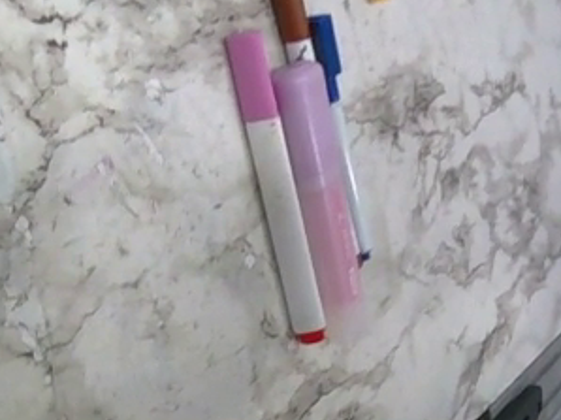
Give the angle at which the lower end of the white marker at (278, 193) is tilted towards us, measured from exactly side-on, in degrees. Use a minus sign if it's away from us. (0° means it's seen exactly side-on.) -15
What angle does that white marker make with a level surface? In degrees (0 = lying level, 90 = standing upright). 1°
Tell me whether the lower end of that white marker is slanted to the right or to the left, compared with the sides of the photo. right
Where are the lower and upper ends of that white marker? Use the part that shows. (313, 343) and (241, 32)
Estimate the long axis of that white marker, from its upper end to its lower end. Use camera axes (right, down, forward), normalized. [0.21, 0.94, 0.27]
